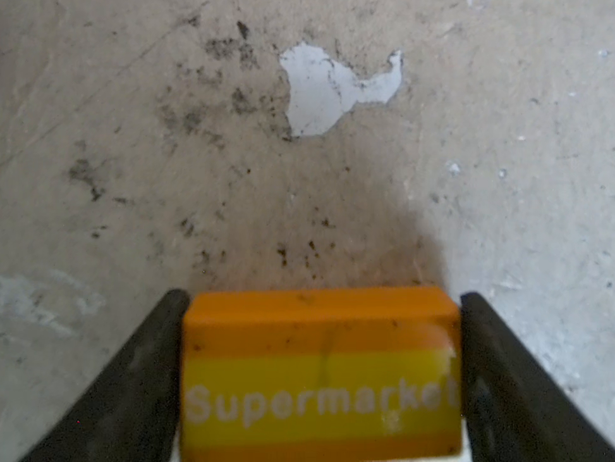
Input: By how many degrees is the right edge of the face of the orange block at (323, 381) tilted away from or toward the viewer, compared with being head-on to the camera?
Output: Away from the viewer by 5°.
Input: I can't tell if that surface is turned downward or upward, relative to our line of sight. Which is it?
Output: Downward.
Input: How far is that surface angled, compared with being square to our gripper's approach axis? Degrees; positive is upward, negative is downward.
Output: 35
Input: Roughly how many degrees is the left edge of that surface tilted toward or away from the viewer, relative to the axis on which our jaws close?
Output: Toward the viewer by 4°.
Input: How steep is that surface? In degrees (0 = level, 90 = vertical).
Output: 5°.
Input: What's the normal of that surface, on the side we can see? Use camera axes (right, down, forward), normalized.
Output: (0.05, 0.17, -0.98)
